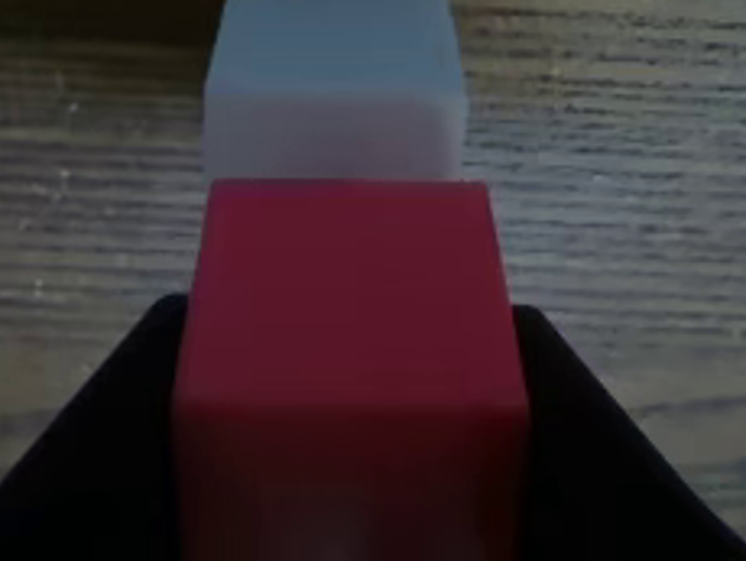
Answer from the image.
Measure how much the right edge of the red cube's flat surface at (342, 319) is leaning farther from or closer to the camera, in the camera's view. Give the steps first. Normal (right, down, forward): (0.05, -0.73, -0.68)
Result: 3° farther from the camera.
